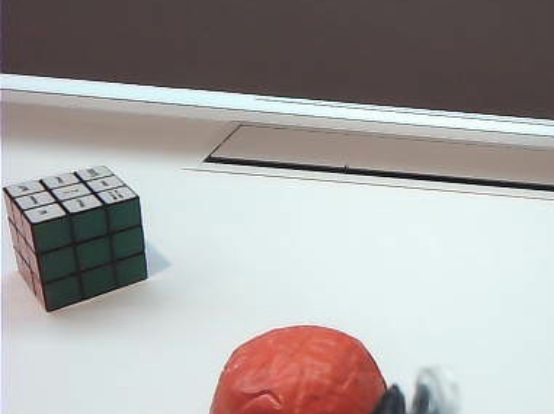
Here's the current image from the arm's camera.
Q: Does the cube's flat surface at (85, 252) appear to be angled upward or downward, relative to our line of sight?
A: Downward
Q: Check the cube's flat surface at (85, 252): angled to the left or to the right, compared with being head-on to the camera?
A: To the right
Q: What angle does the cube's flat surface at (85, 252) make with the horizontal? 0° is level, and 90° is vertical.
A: 88 degrees
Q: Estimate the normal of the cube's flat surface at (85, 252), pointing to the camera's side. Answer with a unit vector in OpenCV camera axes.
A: [0.47, 0.37, -0.80]
